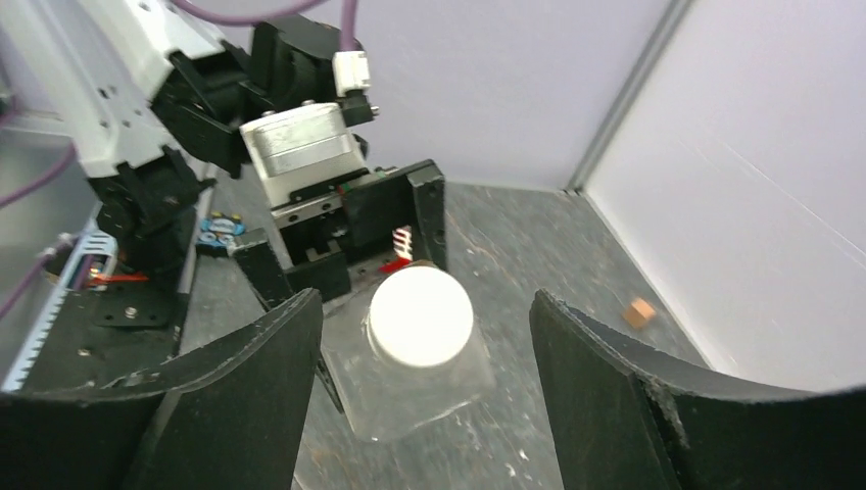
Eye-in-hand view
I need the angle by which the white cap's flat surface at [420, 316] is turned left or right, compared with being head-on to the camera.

right by 6°

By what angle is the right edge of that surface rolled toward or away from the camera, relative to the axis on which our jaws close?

away from the camera by 8°

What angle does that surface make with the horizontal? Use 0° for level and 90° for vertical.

24°

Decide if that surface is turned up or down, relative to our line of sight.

up

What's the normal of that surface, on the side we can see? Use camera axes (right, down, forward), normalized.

(0.13, -0.43, -0.89)

